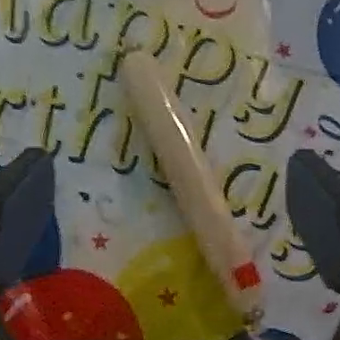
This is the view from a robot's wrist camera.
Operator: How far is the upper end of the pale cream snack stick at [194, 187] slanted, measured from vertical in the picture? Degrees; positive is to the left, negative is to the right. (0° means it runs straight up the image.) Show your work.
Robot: Ends: upper [128, 51]; lower [261, 322]
Result: 26
